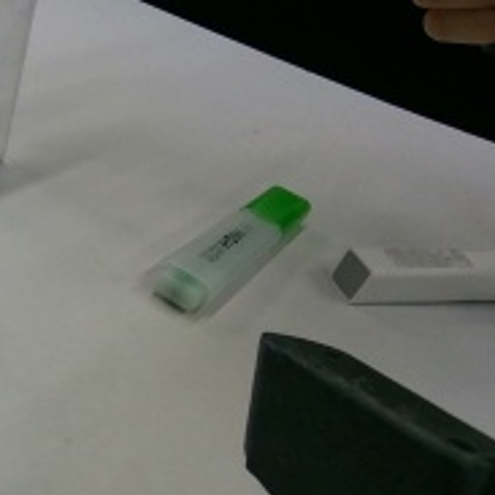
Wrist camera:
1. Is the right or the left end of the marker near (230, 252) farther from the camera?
the right end
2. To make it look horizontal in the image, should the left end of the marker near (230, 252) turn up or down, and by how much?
turn it up by 39 deg
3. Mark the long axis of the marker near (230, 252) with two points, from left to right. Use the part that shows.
(166, 303) and (301, 195)
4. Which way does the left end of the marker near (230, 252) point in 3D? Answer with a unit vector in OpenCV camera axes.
(-0.40, 0.35, -0.85)
